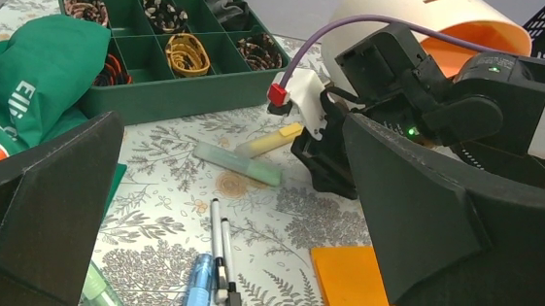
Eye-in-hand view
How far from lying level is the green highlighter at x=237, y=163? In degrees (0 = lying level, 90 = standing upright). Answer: 3 deg
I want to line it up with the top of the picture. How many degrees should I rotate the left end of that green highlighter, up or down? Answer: turn it down by 19 deg
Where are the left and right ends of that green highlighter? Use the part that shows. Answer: x=194, y=148 and x=281, y=178
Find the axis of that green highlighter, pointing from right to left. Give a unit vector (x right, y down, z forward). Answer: (-0.94, -0.32, -0.08)
